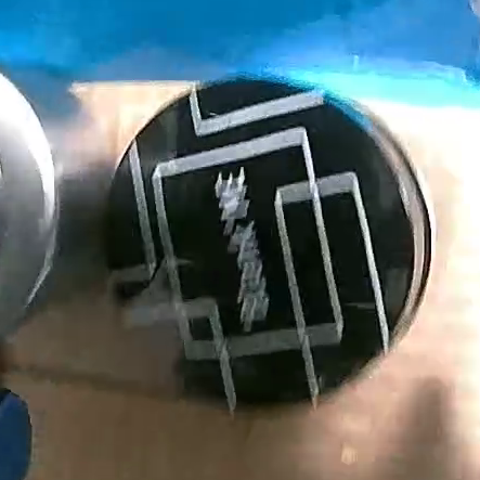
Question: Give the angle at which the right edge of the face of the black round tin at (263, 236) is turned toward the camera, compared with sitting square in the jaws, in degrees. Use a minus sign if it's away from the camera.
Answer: 11

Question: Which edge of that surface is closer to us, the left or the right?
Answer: Right

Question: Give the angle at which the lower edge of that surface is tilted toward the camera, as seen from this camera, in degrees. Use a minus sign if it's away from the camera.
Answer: -6

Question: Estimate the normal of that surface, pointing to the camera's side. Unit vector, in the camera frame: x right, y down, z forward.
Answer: [-0.24, 0.10, -0.97]

